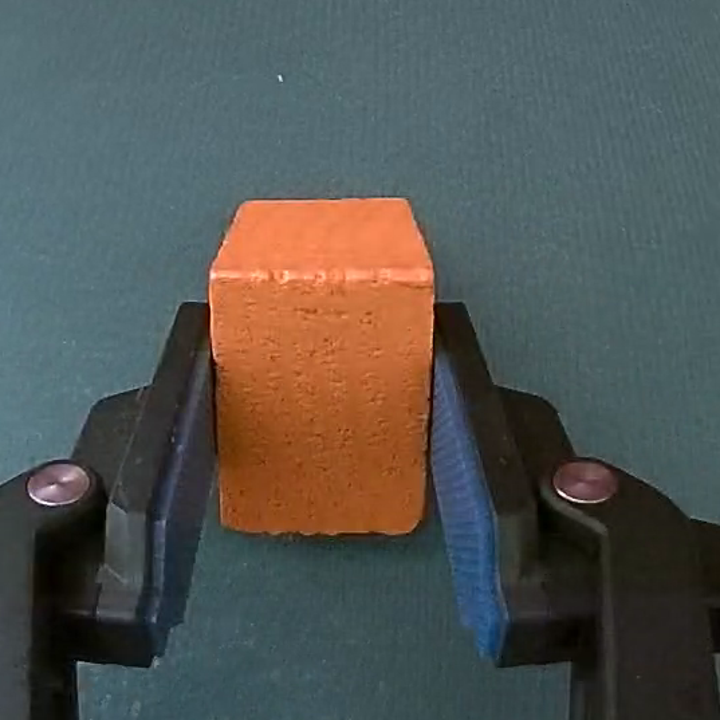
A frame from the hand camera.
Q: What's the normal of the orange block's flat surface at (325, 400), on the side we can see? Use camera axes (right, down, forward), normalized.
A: x=0.02, y=0.43, z=-0.90
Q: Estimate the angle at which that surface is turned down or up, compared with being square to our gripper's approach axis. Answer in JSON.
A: {"direction": "up", "degrees": 7}
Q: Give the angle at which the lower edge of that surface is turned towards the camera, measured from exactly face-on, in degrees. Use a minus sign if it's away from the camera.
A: -28
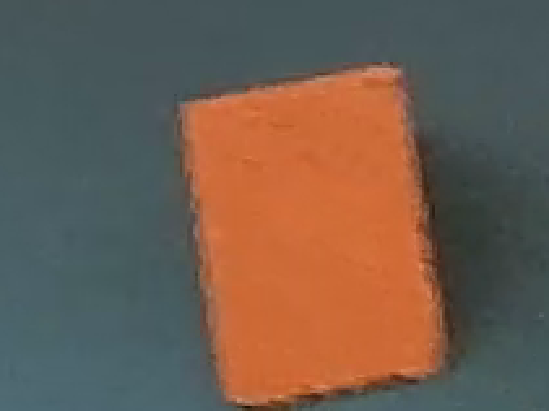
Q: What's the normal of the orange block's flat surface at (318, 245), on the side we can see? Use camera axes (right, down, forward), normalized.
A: x=-0.15, y=-0.11, z=-0.98
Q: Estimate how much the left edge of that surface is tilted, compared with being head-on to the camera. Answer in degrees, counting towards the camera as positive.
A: -7
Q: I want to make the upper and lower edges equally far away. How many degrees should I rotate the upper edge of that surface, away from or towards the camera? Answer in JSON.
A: {"turn": "towards", "degrees": 5}
